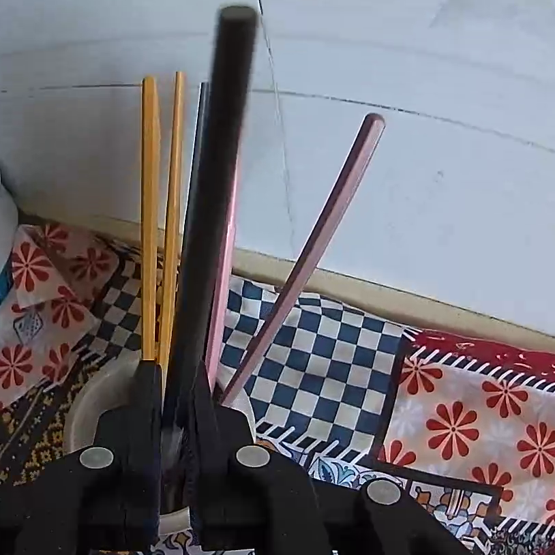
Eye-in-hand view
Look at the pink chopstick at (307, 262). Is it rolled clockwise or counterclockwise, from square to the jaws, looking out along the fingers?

clockwise

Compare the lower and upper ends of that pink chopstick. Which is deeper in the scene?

lower

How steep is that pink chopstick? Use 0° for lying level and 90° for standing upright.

49°

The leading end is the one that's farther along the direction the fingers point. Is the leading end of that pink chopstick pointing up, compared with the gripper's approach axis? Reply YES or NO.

NO

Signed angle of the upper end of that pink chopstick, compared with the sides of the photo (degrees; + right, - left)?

28

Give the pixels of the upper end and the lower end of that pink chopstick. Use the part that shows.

(379, 115) and (223, 404)

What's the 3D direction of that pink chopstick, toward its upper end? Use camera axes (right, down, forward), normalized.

[0.43, -0.81, -0.40]

